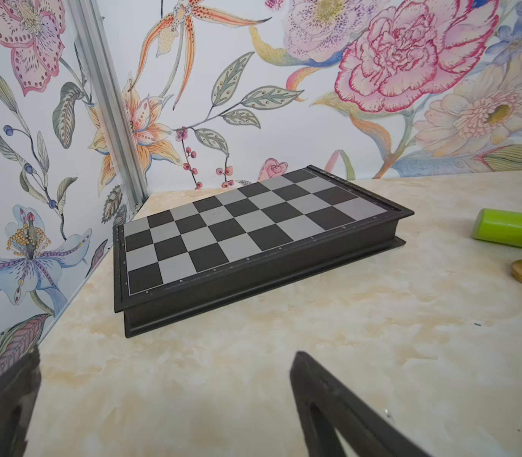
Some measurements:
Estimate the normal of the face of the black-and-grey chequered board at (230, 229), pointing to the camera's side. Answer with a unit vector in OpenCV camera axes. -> (-0.03, -0.83, -0.56)
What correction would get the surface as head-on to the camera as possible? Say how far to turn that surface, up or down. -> Turn it down by 56°
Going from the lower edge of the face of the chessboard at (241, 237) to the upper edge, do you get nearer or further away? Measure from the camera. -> Further away
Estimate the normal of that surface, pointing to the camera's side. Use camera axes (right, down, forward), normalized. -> (-0.03, -0.83, -0.56)
